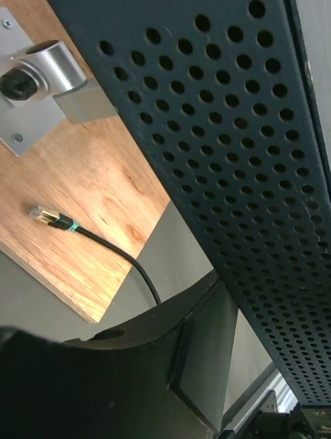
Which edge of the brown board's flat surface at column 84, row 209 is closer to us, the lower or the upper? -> Lower.
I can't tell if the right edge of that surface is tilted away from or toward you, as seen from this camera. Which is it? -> Away.
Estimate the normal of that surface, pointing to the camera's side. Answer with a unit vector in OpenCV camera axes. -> (0.78, -0.12, -0.61)
